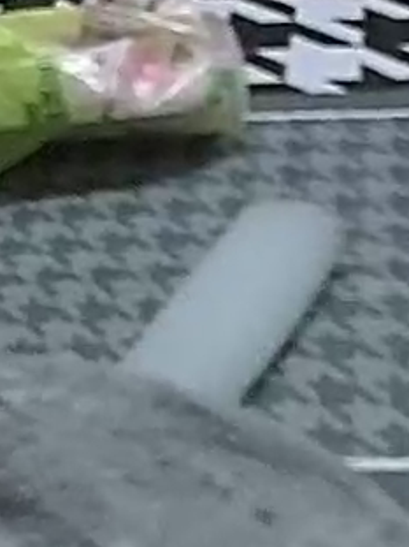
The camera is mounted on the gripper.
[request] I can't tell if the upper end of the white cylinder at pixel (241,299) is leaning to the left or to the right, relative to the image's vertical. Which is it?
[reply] Right.
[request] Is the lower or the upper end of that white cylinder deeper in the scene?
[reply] Upper.
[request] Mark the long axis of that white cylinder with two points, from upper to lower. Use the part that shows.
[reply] (319,203) and (164,397)
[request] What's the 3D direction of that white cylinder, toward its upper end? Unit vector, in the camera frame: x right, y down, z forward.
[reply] (0.51, -0.61, 0.60)
